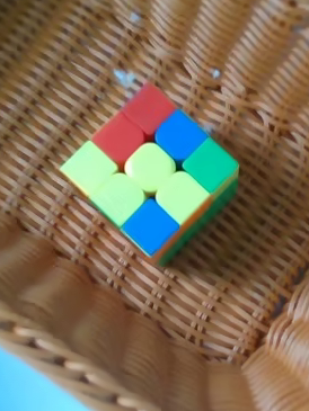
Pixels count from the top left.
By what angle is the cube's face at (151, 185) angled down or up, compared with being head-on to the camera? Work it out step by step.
Normal (right, down, forward): [-0.05, -0.20, -0.98]
Result: 13 degrees up
